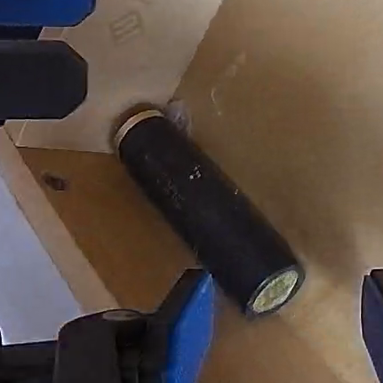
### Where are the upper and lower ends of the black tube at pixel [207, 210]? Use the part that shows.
[128, 117] and [288, 301]

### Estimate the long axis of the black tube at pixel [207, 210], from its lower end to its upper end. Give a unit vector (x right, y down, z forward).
x=-0.56, y=-0.65, z=0.52

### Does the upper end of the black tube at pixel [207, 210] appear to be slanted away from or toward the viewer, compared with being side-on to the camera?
away from the viewer

